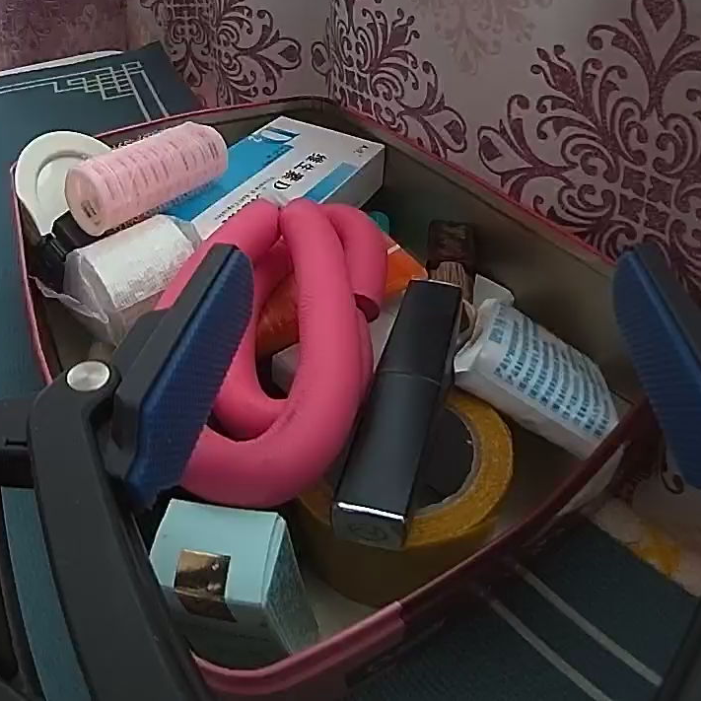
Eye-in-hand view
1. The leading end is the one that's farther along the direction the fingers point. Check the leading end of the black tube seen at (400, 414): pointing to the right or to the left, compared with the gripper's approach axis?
to the right
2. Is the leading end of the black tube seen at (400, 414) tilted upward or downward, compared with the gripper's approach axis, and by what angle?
6 deg upward
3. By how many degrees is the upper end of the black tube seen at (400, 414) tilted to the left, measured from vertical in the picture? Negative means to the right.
-18
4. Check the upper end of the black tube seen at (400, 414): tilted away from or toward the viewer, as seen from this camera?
away from the viewer
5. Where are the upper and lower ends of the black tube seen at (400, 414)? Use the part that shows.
(443, 281) and (355, 544)
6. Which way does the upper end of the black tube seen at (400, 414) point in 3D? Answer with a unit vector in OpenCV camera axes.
(0.31, -0.69, 0.65)
